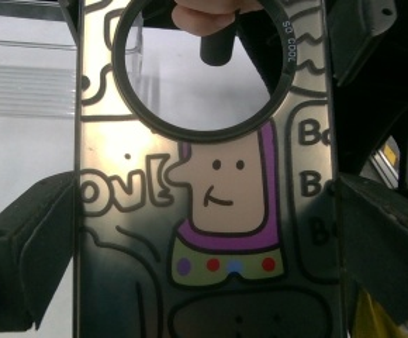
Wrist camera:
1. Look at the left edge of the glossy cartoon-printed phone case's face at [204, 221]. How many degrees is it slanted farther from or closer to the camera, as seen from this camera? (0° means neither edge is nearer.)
Closer by 5 degrees
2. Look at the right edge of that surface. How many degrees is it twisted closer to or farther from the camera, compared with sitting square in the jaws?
0 degrees
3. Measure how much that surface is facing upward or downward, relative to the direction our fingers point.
Up by 23 degrees
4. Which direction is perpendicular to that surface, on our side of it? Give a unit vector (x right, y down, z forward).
[0.09, -0.10, -0.99]
